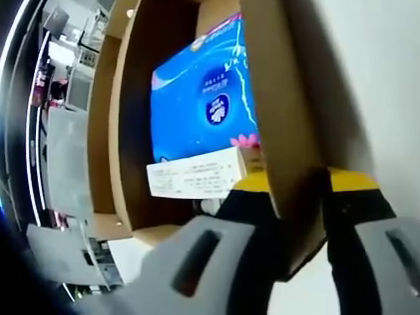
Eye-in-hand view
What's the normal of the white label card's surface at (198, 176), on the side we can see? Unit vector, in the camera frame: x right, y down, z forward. [-0.74, 0.02, -0.68]
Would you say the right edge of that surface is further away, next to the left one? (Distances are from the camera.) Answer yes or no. No.
